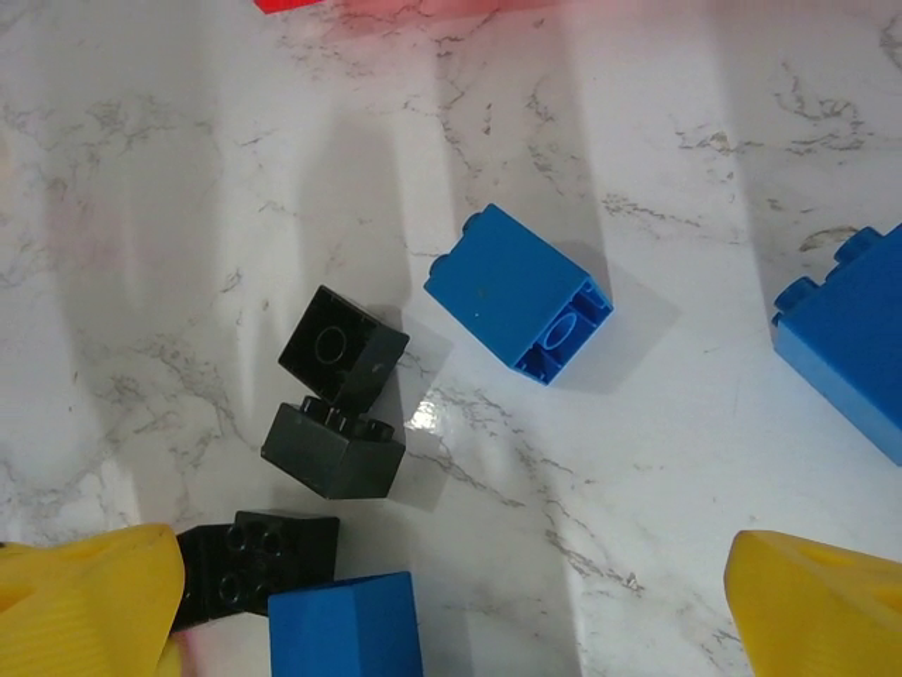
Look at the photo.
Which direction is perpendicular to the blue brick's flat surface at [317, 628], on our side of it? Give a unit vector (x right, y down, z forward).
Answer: x=-0.44, y=-0.23, z=-0.87
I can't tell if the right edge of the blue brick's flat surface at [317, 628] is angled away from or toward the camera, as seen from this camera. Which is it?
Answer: Toward the camera.
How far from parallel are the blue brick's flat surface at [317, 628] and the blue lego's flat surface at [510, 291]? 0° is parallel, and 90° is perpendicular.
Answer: 1 degree.
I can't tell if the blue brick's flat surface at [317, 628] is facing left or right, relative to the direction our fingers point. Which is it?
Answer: Left.
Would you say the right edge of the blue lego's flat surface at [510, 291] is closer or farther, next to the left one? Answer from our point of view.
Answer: Closer.
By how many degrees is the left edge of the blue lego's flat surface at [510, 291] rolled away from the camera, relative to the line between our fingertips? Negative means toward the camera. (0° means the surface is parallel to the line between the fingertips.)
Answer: 26
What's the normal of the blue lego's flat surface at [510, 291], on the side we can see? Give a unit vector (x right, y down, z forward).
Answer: x=-0.45, y=-0.23, z=-0.86
